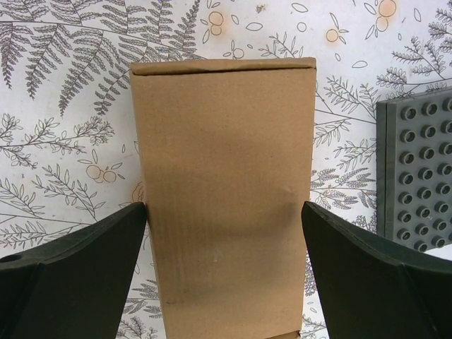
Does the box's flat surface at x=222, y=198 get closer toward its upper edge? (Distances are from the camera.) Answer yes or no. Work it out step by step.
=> Normal (right, down, forward): (0.21, 0.28, -0.94)
Result: yes
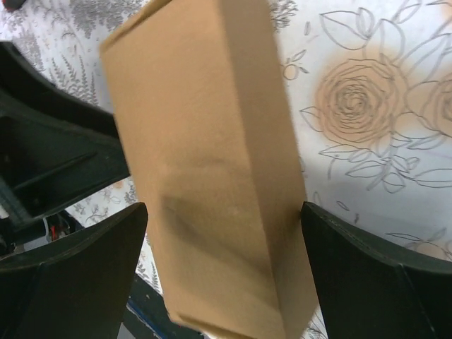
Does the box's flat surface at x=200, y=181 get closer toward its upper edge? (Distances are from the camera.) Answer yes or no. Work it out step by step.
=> Normal (right, down, forward): (-0.60, 0.22, -0.77)
Result: yes
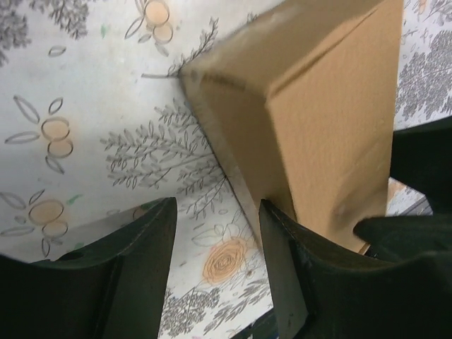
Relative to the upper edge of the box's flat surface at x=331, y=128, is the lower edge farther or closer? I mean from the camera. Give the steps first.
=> Normal (right, down, forward): (0.62, 0.37, -0.69)
Result: farther
